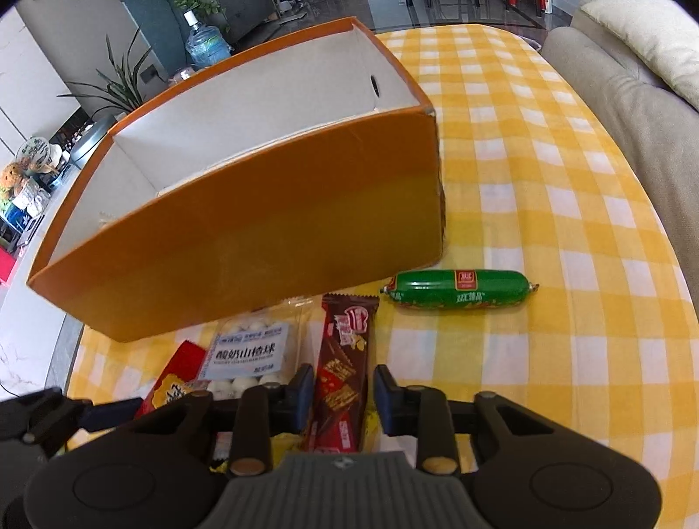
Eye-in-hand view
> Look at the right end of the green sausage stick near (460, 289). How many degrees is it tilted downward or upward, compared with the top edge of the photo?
0°
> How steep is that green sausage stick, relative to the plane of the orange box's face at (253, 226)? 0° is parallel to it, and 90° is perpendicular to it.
15°
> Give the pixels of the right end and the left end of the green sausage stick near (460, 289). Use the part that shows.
(538, 289) and (380, 289)
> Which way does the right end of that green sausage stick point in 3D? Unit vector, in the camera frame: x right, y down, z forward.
x=0.97, y=-0.03, z=-0.26
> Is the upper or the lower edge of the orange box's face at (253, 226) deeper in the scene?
lower
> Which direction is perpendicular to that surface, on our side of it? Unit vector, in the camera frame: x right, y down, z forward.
x=0.13, y=0.79, z=-0.60
